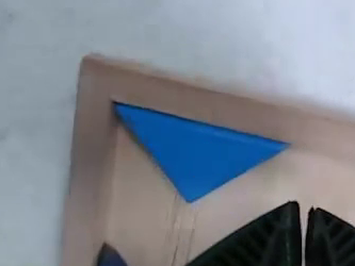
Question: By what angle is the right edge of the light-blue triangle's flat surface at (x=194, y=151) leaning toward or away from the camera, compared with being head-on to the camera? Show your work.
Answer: Normal (right, down, forward): [-0.28, 0.35, -0.89]
Result: toward the camera by 16°

